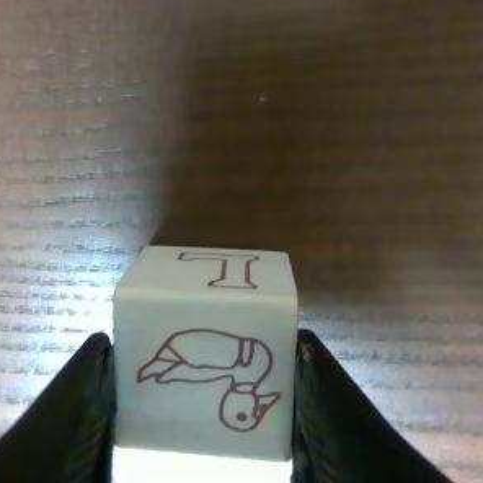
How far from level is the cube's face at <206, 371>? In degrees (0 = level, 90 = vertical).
2 degrees
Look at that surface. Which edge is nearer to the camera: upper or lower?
the upper edge
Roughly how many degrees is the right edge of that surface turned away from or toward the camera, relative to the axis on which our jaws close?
6 degrees toward the camera
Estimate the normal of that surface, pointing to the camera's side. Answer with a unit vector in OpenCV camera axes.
(-0.02, 0.21, -0.98)
